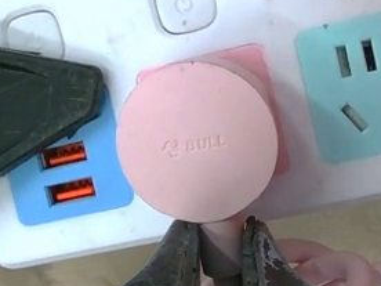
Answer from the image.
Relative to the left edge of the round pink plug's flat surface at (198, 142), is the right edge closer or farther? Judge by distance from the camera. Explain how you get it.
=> Normal (right, down, forward): x=-0.23, y=0.13, z=-0.96
Result: closer
